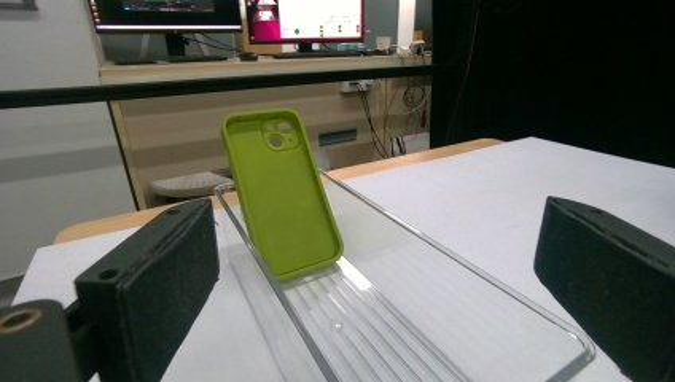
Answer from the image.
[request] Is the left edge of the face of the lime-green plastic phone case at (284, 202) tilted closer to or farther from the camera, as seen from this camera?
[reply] Closer.
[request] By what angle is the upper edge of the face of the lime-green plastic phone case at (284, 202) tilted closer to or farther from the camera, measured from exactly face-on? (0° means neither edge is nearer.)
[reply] Farther by 17°.
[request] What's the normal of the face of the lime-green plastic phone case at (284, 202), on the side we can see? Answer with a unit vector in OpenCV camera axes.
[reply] (0.34, -0.31, -0.89)
